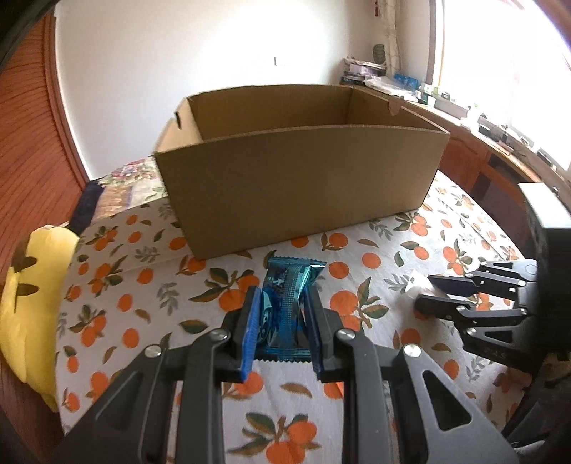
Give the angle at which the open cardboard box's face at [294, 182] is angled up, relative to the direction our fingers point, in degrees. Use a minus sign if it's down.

-34

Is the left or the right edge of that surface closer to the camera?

left

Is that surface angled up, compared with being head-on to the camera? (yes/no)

no

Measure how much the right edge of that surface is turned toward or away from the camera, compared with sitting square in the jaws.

away by 18°

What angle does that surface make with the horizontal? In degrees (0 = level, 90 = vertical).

87°

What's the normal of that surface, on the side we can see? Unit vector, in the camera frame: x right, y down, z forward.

x=0.31, y=0.71, z=-0.63

